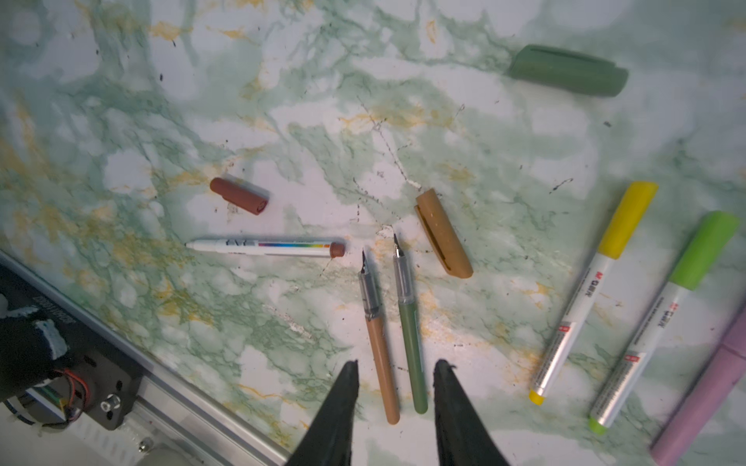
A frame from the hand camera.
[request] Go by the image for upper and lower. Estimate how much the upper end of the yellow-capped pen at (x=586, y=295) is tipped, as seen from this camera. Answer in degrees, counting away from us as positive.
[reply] -12
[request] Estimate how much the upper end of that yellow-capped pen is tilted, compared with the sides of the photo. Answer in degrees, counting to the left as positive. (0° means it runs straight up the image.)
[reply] -27
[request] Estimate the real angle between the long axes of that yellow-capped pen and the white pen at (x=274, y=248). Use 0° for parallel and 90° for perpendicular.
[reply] 71 degrees
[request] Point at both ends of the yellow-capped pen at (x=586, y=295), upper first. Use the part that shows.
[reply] (x=644, y=180) and (x=531, y=401)
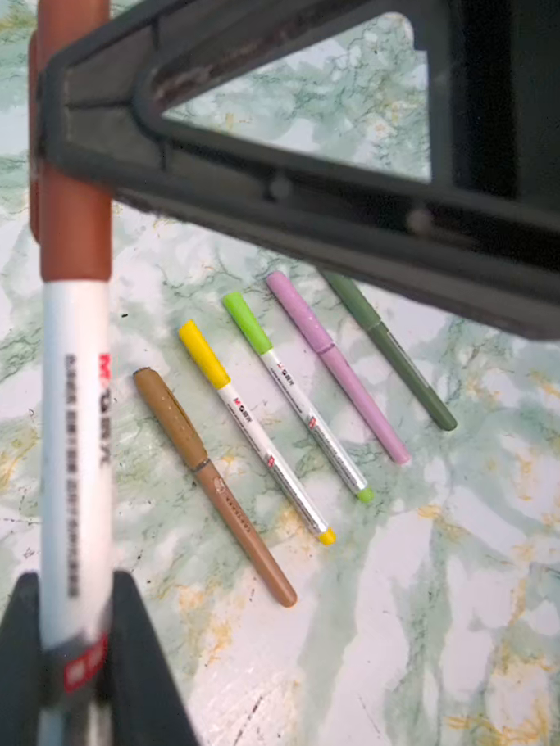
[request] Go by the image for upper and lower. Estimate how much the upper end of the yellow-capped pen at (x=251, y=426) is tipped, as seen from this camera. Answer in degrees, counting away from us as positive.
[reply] -13
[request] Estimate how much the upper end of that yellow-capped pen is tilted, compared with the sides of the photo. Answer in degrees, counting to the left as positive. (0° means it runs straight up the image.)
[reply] 34
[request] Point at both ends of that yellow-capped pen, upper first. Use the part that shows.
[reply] (x=182, y=325) and (x=330, y=544)
